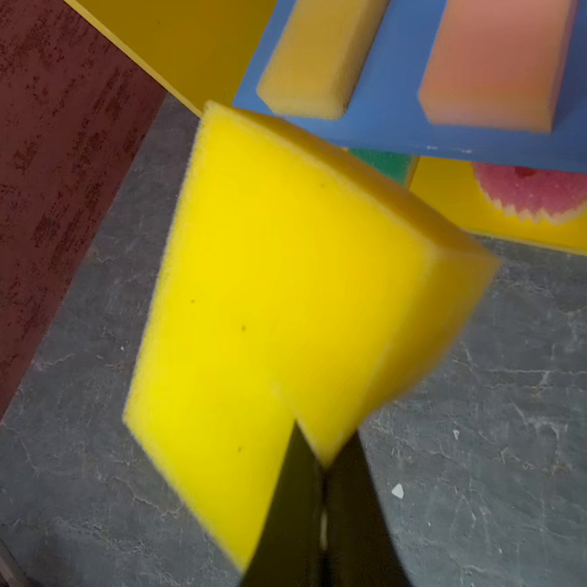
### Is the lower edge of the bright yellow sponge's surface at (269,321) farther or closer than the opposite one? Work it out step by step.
Normal (right, down, forward): (-0.67, 0.14, -0.73)
Result: Farther.

